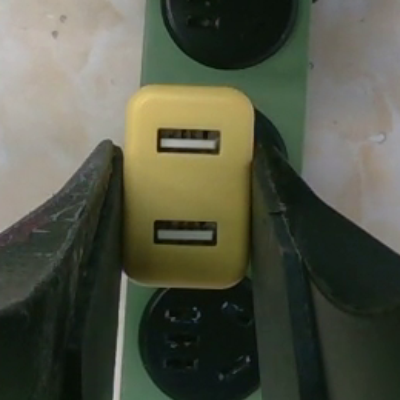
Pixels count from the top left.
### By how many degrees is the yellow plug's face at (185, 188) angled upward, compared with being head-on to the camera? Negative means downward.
-9

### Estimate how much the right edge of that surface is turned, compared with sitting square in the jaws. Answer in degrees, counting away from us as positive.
2

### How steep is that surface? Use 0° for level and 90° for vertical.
1°

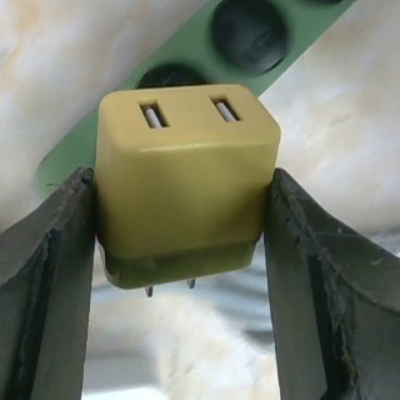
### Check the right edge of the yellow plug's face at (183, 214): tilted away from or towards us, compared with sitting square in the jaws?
away

